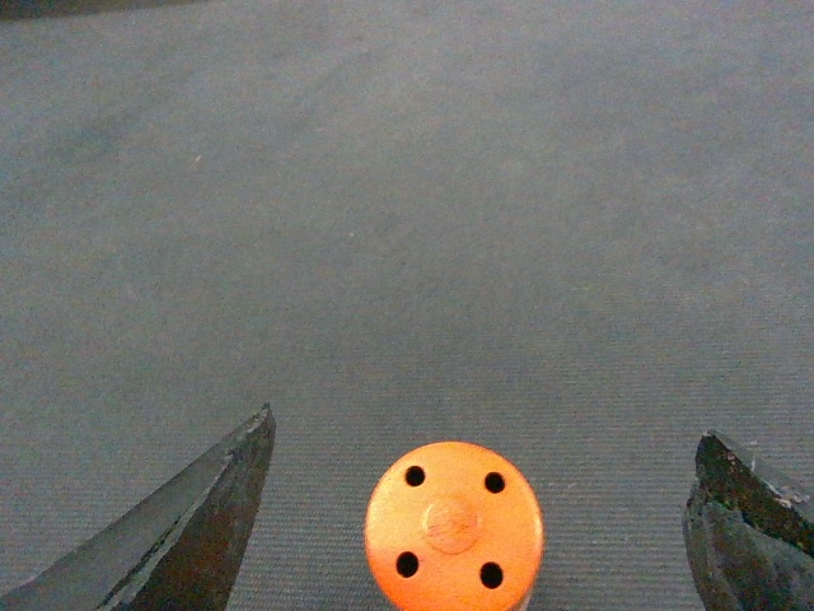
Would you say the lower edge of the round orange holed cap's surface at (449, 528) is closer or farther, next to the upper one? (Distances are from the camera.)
Closer
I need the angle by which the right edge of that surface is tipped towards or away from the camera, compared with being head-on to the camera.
3 degrees towards
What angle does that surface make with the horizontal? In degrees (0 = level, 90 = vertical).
3 degrees
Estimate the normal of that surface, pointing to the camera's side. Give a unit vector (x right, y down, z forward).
x=-0.12, y=-0.65, z=-0.75
